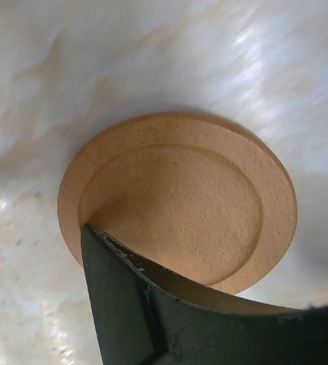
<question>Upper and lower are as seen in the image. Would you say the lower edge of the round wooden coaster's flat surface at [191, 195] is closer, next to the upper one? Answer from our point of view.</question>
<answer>No.</answer>
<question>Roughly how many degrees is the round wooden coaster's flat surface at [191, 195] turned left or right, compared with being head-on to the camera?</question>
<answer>Right by 4°.</answer>
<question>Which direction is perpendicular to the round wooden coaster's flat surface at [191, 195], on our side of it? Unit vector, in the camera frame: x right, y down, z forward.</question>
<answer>x=0.00, y=0.35, z=-0.94</answer>
